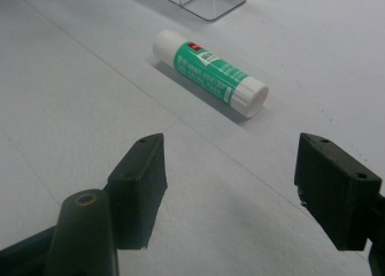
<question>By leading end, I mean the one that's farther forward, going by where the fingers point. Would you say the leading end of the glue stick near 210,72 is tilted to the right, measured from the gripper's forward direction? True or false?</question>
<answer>false</answer>
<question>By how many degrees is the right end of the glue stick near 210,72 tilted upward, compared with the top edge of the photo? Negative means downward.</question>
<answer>-32</answer>
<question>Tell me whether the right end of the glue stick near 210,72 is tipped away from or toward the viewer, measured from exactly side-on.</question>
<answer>toward</answer>
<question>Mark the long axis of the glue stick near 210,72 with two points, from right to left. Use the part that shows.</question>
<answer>261,104 and 155,38</answer>
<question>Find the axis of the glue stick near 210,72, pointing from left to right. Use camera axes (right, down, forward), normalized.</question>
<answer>(0.72, 0.56, -0.42)</answer>
